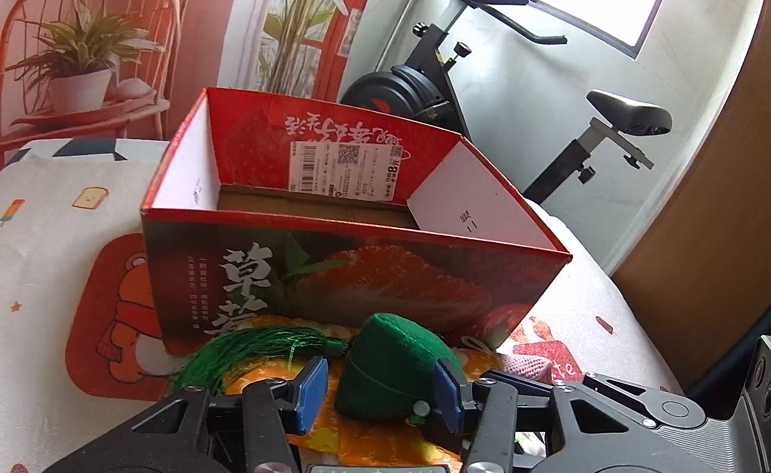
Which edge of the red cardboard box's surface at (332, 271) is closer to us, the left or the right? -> the left edge
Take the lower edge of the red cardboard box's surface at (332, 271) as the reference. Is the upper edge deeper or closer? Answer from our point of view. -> closer
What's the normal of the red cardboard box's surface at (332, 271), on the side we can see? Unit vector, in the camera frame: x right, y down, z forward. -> [0.26, 0.62, -0.74]
